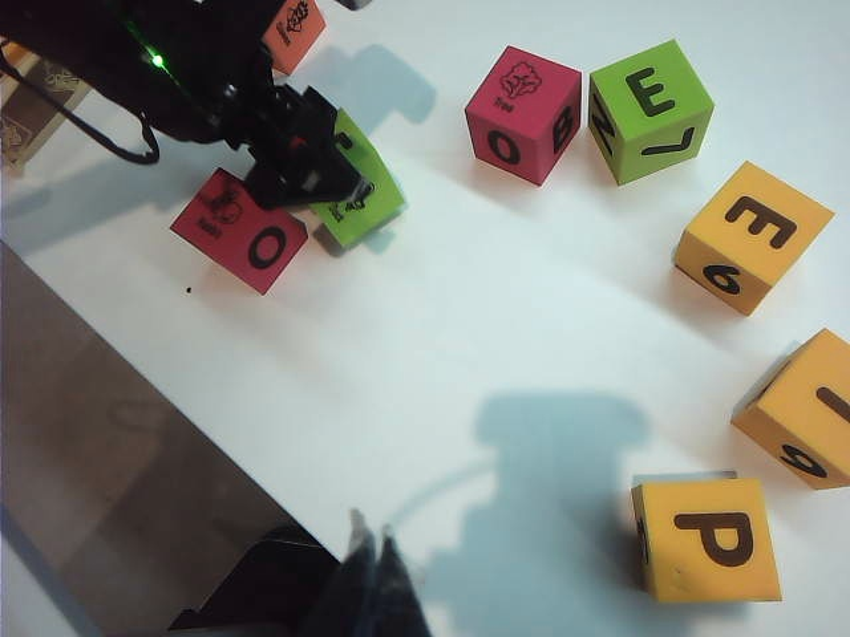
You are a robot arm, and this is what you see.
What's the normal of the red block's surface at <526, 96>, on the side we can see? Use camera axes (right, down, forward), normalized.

(-0.23, -0.30, -0.93)

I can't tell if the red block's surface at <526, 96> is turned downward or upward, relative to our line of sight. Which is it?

up

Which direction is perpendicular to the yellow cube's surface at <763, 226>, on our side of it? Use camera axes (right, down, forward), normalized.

(-0.23, -0.29, -0.93)

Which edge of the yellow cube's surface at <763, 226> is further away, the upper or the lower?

upper

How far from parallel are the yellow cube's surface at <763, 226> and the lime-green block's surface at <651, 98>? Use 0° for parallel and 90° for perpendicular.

0 deg

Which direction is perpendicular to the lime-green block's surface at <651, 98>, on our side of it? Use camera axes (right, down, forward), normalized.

(-0.23, -0.30, -0.93)

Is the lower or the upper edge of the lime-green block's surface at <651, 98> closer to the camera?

lower

